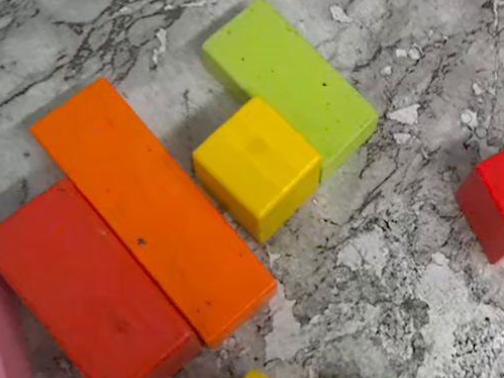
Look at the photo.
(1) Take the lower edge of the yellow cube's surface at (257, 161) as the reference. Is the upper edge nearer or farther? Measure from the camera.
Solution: farther
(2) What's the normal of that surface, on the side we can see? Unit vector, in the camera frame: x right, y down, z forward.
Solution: [-0.01, -0.30, -0.95]
